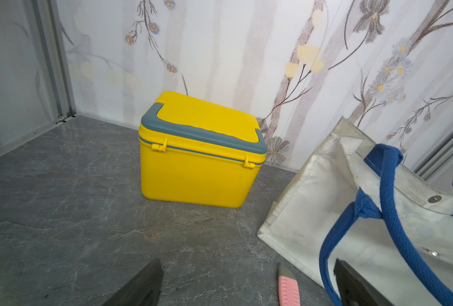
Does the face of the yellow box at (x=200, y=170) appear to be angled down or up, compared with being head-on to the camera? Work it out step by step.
Normal (right, down, forward): [0.08, 0.51, -0.85]
Result: Down.

